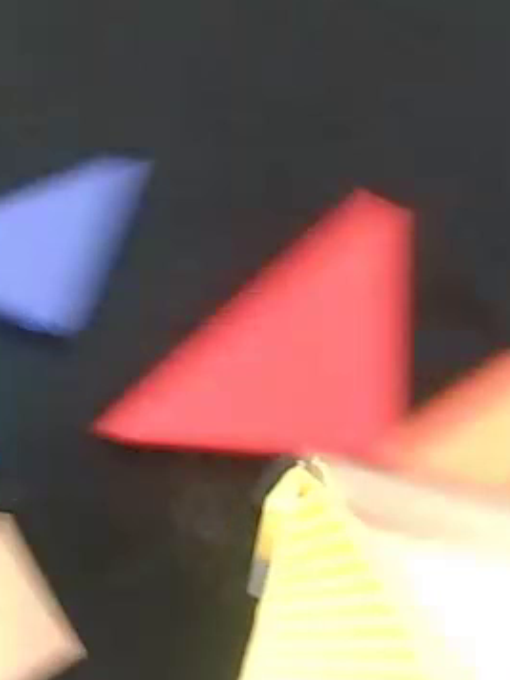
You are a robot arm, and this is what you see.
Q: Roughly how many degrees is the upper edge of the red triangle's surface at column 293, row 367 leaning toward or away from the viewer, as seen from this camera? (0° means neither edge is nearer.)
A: Away by 14 degrees
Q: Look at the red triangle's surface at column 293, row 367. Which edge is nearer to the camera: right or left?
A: Left
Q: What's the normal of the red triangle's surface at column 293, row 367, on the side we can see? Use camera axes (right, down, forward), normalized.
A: (0.43, -0.24, -0.87)
